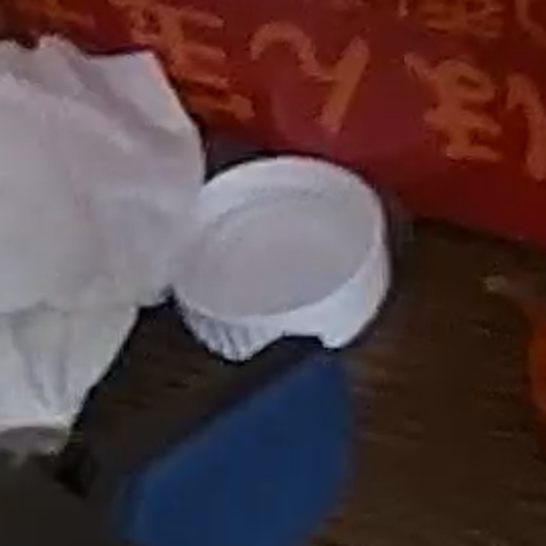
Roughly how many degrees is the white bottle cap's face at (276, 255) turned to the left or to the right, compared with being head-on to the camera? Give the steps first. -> Normal (right, down, forward): x=-0.15, y=-0.55, z=-0.82
Result: Left by 10°.
